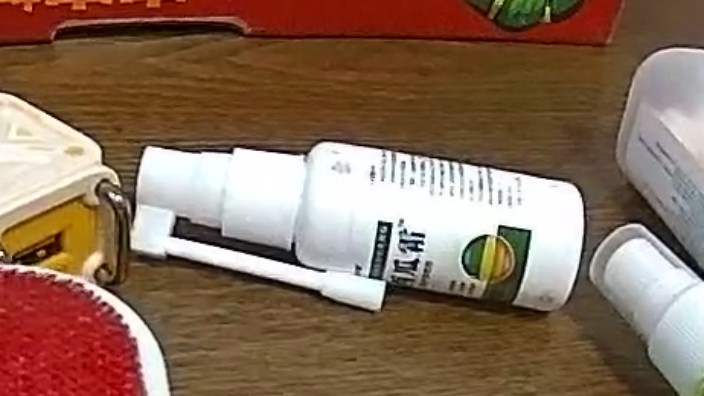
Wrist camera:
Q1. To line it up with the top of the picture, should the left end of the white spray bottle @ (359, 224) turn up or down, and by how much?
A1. Turn it 5 degrees down

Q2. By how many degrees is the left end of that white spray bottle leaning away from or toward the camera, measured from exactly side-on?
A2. 6 degrees away

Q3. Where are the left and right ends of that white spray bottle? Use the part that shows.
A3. (129, 205) and (586, 248)

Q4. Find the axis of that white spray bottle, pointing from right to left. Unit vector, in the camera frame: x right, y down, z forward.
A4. [-0.99, -0.08, 0.11]

